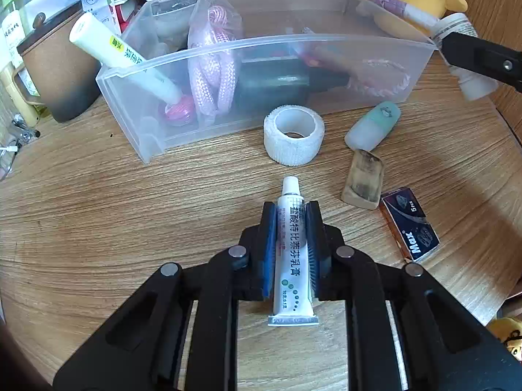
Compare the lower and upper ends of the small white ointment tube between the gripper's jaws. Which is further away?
upper

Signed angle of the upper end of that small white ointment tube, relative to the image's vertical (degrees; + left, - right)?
1

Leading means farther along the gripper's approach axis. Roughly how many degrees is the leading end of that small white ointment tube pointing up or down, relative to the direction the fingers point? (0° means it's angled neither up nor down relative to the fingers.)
31 deg up

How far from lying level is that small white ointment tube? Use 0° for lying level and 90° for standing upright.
6 deg

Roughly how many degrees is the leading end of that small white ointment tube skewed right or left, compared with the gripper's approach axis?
1 deg left

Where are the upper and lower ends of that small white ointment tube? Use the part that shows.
<291, 176> and <294, 326>

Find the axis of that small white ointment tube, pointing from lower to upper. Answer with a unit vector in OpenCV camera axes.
x=0.07, y=-0.85, z=0.53

